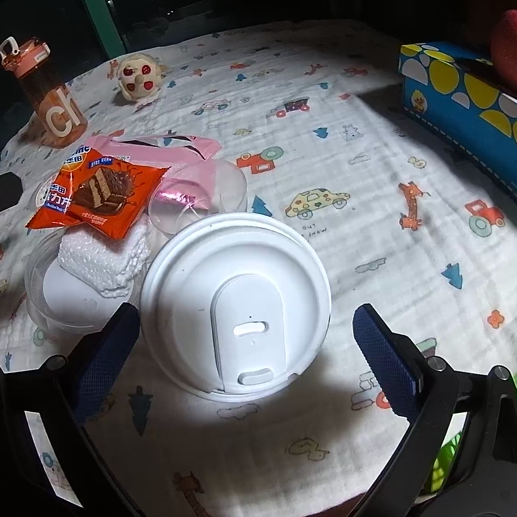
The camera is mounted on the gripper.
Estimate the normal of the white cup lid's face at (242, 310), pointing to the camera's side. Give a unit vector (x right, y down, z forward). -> x=0.25, y=-0.01, z=-0.97
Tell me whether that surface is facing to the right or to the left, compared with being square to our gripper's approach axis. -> to the right
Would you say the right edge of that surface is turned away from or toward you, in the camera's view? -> away from me
